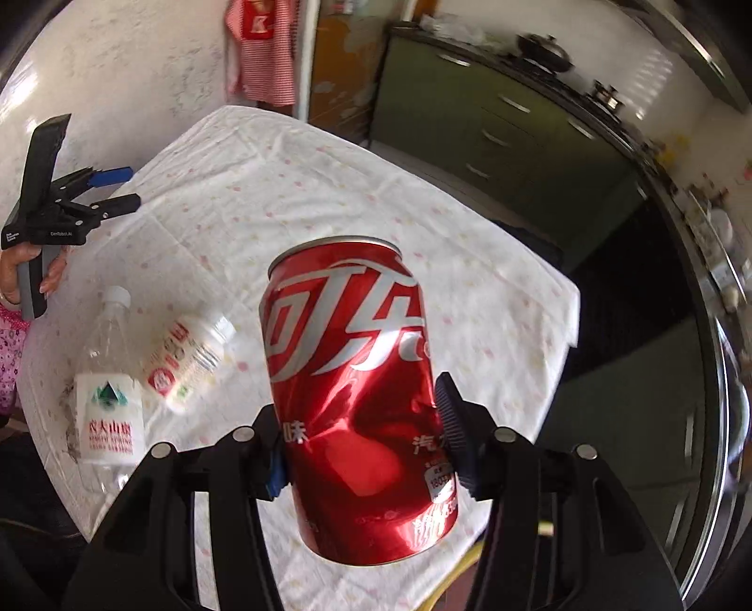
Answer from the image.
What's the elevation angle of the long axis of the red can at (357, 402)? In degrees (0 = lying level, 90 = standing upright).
10 degrees
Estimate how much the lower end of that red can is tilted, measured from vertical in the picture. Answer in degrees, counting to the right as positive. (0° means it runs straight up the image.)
10
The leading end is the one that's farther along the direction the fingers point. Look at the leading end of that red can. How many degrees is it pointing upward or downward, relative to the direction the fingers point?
61 degrees up
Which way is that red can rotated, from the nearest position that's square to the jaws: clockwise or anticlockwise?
anticlockwise
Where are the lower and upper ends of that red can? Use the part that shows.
(388, 562) and (332, 237)
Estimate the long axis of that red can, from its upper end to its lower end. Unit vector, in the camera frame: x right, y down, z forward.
(0.17, 0.95, -0.25)
